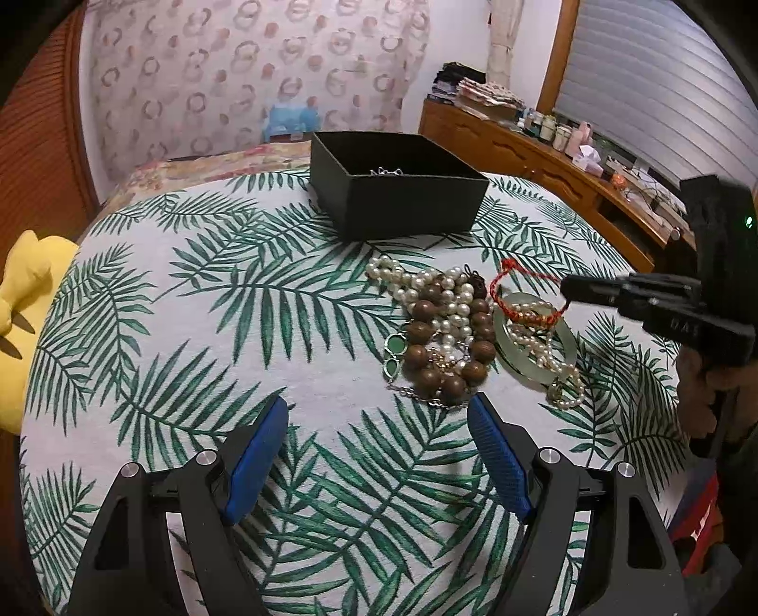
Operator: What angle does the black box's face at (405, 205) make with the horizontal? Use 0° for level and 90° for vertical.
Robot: 88°.
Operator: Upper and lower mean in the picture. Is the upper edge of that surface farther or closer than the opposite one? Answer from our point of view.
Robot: Closer.
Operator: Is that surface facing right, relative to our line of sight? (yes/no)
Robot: Yes.
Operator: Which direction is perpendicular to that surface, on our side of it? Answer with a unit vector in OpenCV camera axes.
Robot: [0.37, 0.75, -0.55]
